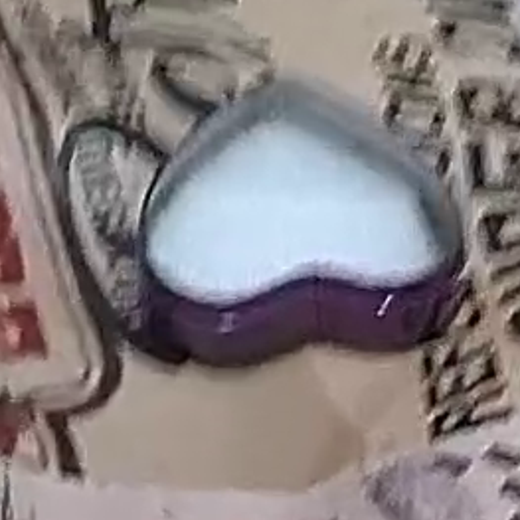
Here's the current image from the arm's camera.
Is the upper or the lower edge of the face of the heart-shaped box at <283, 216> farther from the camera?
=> The upper edge
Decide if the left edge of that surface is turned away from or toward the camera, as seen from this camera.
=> Toward the camera
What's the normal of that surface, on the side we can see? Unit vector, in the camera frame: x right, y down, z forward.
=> (0.16, -0.54, -0.82)
